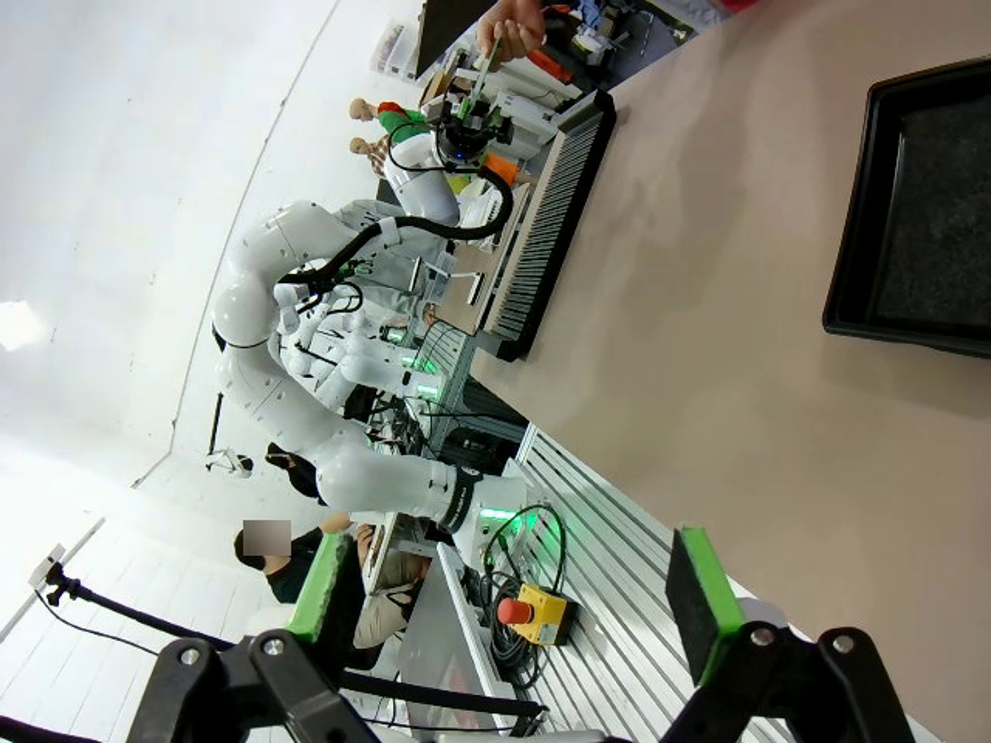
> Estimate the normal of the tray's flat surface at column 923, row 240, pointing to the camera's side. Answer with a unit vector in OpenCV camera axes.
x=-0.91, y=-0.33, z=-0.25
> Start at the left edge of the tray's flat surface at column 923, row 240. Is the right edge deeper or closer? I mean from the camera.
Closer.
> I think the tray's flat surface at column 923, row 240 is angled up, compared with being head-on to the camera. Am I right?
Yes.
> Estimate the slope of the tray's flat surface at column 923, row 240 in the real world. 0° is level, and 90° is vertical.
2 degrees.
